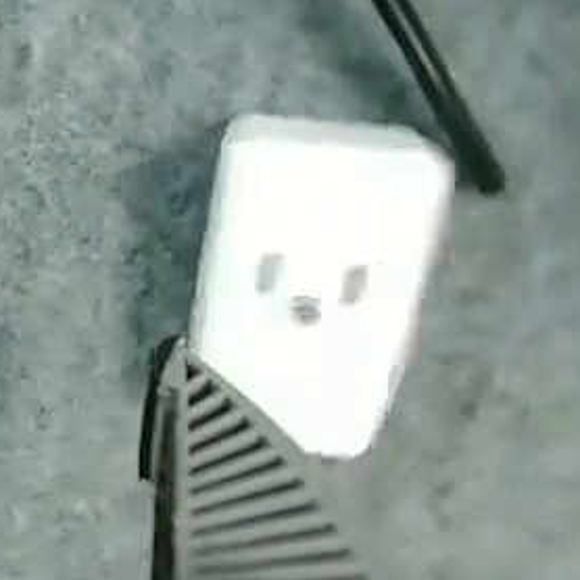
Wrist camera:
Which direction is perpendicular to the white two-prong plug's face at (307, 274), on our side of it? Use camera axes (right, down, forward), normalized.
x=0.07, y=0.40, z=-0.92

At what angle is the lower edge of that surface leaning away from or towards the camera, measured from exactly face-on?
23° away

